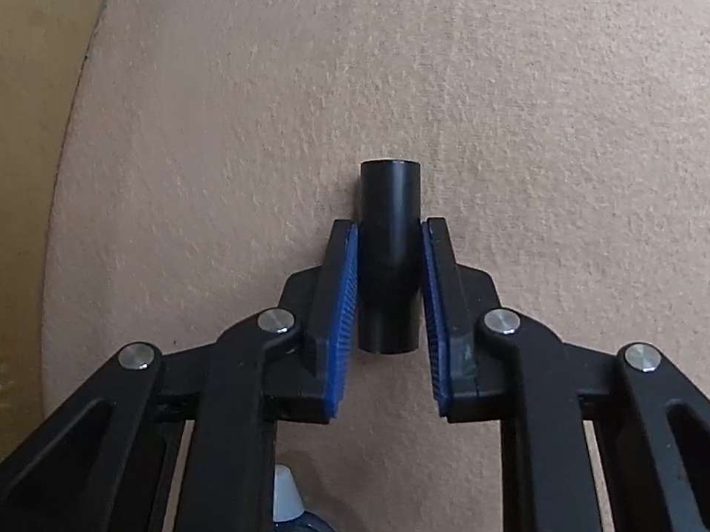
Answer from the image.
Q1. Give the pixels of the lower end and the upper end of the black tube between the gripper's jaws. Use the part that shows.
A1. (386,354) and (388,159)

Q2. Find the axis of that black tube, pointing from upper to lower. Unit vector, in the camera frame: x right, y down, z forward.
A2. x=-0.01, y=0.99, z=0.14

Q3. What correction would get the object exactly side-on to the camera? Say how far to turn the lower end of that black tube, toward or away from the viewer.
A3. turn it 7° toward the viewer

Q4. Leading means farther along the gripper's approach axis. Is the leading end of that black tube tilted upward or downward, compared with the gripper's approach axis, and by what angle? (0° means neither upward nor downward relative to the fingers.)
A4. 64° up

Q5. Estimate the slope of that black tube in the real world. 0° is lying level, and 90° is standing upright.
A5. 3°

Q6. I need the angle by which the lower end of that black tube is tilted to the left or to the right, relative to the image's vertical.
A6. 1° left

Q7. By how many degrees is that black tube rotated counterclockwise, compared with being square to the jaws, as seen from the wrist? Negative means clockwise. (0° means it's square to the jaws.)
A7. 0

